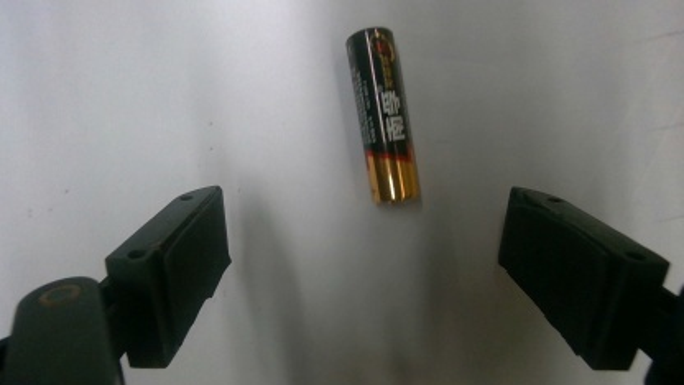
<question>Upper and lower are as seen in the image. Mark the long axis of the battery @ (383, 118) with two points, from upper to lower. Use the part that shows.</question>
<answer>(371, 27) and (395, 202)</answer>
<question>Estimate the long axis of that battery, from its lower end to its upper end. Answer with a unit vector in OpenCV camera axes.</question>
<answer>x=-0.14, y=-0.99, z=-0.05</answer>
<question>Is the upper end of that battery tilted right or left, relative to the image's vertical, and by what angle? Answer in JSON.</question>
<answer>{"direction": "left", "degrees": 8}</answer>
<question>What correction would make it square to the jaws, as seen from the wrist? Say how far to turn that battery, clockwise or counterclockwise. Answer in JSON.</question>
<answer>{"turn": "clockwise", "degrees": 9}</answer>
